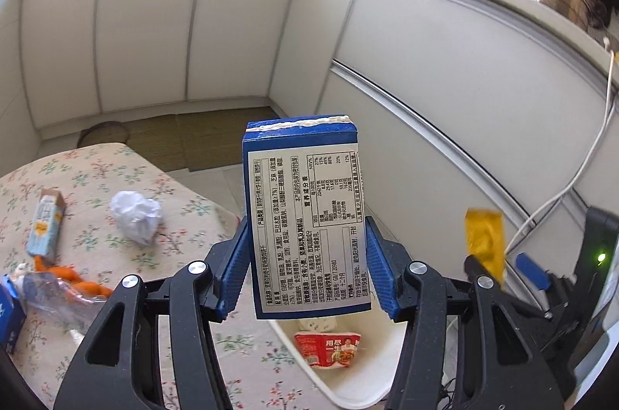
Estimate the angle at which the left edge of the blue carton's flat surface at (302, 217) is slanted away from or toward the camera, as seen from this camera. toward the camera by 6°
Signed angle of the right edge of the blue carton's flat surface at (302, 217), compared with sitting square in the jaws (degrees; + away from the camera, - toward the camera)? 7
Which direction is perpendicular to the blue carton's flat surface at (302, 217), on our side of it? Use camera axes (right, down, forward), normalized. (0.13, 0.08, -0.99)
